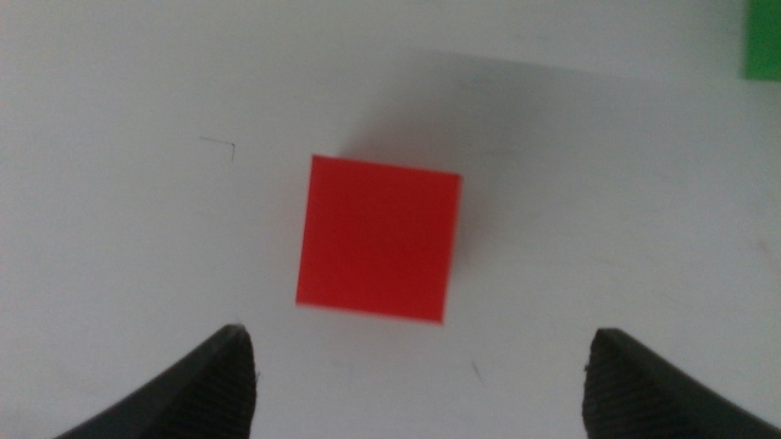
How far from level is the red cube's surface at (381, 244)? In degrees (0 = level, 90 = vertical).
1 degree

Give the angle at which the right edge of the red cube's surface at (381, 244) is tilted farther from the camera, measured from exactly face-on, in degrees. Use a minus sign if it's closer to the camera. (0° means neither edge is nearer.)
0

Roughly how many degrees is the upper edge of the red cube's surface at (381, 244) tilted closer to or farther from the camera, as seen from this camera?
4 degrees closer

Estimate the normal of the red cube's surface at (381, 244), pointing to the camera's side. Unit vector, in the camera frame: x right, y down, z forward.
x=0.01, y=0.03, z=-1.00

